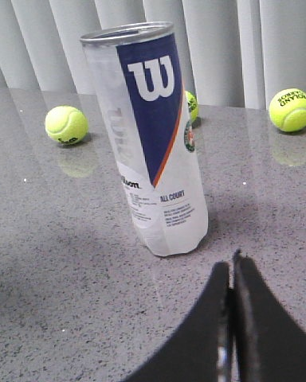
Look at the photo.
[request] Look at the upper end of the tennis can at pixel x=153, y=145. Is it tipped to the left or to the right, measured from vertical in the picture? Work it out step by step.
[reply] Ends: upper x=125, y=25; lower x=179, y=254
Result: Left
